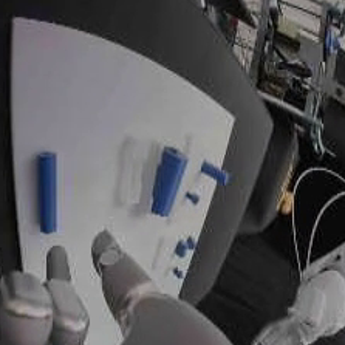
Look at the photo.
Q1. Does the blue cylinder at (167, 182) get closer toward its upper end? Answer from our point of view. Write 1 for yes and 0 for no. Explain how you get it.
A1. Ends: upper (176, 149); lower (158, 214)
Axis, lower to upper (right, down, forward): [0.31, -0.91, -0.26]
Result: 1

